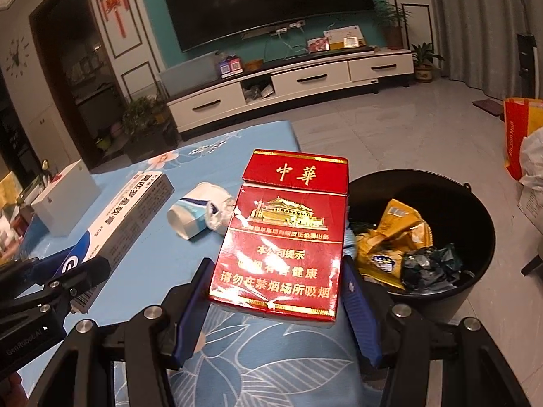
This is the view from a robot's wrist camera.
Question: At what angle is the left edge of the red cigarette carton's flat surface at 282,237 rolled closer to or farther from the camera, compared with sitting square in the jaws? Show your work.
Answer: Normal (right, down, forward): x=-0.12, y=-0.58, z=-0.81
Line between the fingertips: x=1.00, y=0.00, z=-0.03
Result: Farther from the camera by 6°.

